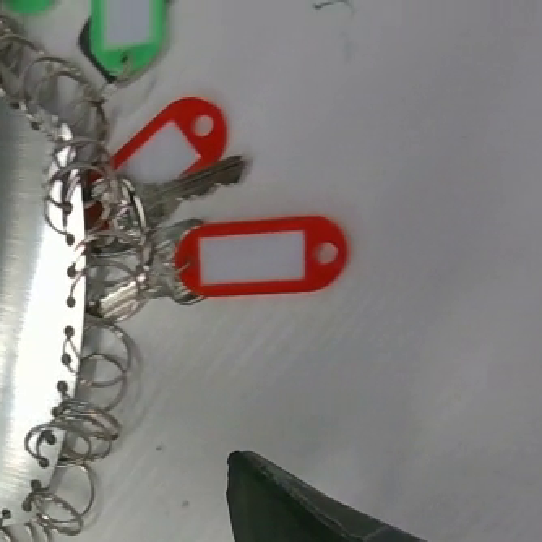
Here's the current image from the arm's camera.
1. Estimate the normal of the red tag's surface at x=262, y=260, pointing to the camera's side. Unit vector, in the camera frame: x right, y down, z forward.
(-0.04, 0.03, -1.00)
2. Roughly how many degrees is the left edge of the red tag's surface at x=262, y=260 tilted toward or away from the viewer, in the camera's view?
3 deg away from the viewer
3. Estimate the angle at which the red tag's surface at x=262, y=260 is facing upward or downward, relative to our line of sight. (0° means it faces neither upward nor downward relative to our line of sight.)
1 deg downward
